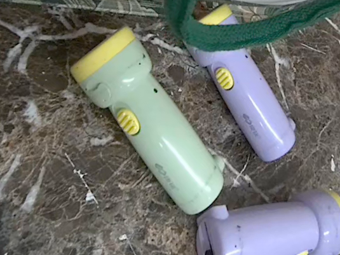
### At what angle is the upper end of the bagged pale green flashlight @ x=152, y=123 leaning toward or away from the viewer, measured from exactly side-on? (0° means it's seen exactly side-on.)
toward by 16°

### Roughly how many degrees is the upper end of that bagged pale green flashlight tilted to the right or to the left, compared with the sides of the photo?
left by 36°

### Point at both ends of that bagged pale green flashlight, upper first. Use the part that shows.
x=97, y=46 and x=210, y=203

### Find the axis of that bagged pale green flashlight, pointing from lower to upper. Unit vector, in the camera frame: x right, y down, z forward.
(-0.60, -0.75, -0.29)

